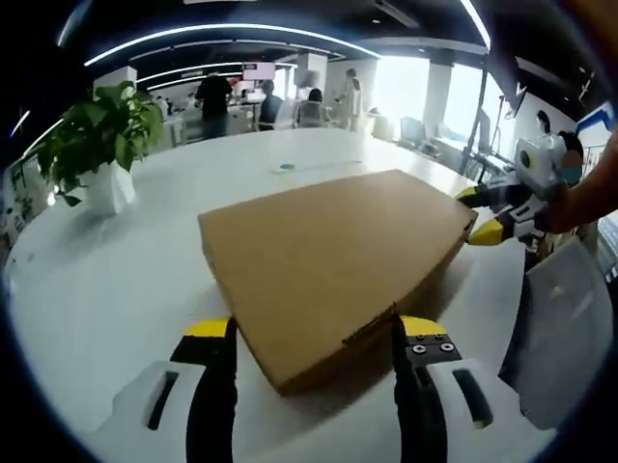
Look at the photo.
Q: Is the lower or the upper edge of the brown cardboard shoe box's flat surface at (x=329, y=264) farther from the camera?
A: Upper.
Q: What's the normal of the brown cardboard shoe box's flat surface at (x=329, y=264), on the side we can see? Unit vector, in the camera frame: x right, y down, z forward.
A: (0.05, -0.80, -0.60)
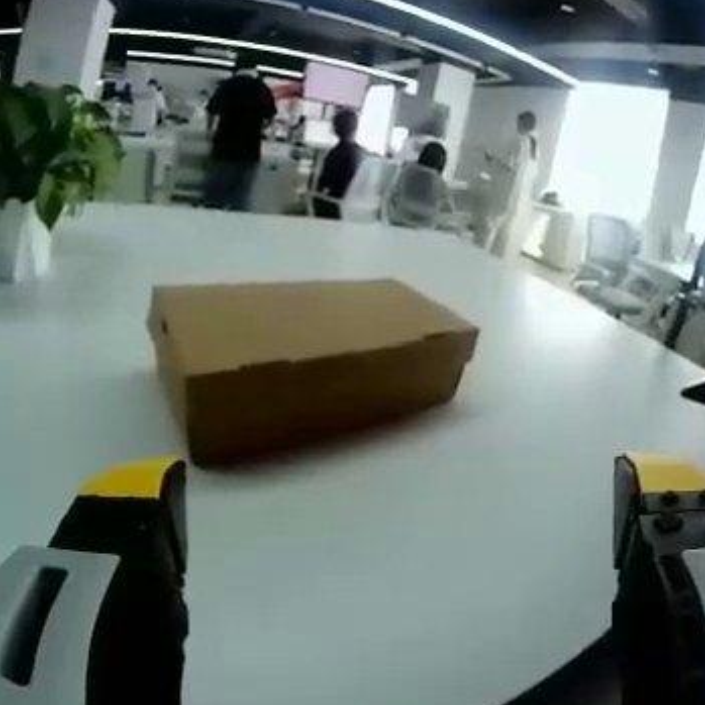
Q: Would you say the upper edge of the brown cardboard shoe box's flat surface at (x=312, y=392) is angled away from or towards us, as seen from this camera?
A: Towards.
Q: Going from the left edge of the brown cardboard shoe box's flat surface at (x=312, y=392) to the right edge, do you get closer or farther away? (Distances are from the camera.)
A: Farther away.
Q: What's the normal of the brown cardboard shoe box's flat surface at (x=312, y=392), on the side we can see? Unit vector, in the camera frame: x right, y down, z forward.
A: (0.53, 0.51, -0.68)
